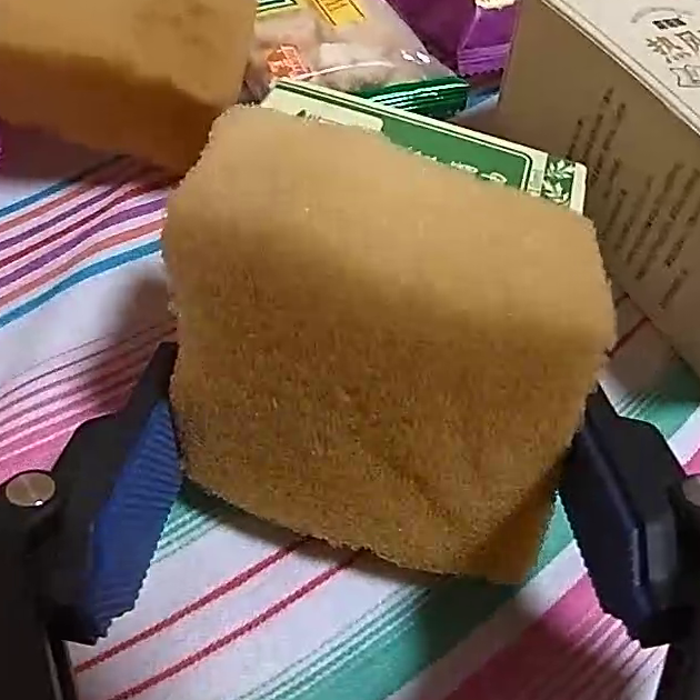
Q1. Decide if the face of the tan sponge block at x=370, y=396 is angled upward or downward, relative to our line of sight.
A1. down

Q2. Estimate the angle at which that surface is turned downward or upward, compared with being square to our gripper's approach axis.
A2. down by 2 deg

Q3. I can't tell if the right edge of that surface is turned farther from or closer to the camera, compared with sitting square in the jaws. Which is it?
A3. closer

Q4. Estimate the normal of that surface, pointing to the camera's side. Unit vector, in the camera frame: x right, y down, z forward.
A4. (-0.17, 0.53, -0.83)

